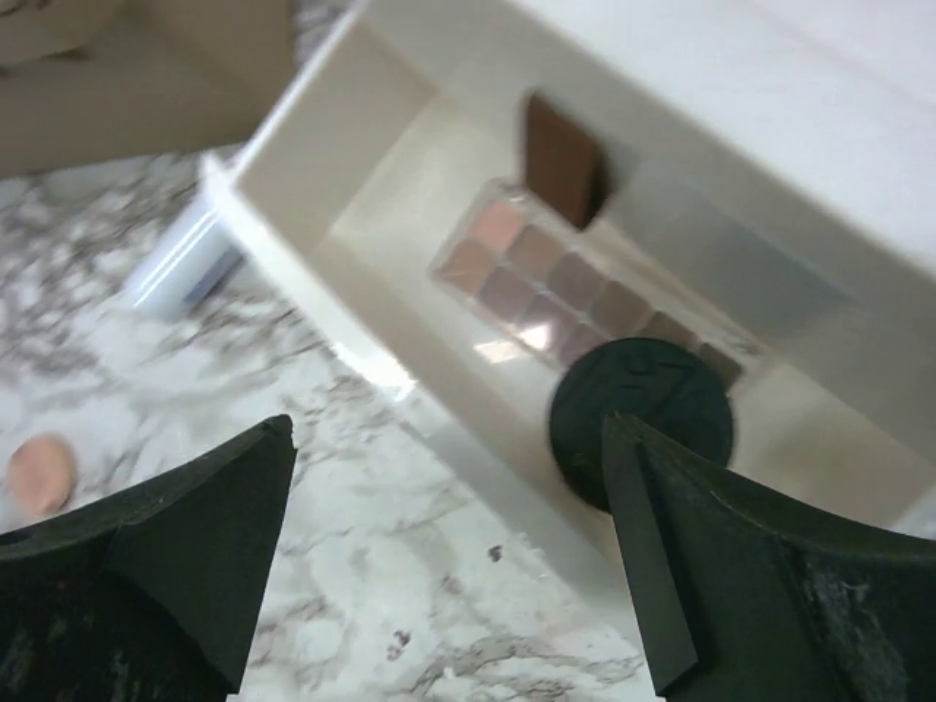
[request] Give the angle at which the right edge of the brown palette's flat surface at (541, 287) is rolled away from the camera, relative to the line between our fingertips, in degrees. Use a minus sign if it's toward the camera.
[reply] -19
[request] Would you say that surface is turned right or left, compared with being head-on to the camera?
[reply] Left.
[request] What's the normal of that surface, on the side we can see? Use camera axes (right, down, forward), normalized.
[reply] [-0.34, -0.05, -0.94]
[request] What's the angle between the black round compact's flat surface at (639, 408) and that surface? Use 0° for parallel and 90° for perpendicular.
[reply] 1°.
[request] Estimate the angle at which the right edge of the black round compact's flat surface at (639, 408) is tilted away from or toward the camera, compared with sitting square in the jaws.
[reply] 19° toward.
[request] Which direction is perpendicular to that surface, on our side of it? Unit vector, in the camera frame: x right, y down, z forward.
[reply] [-0.35, -0.04, -0.94]
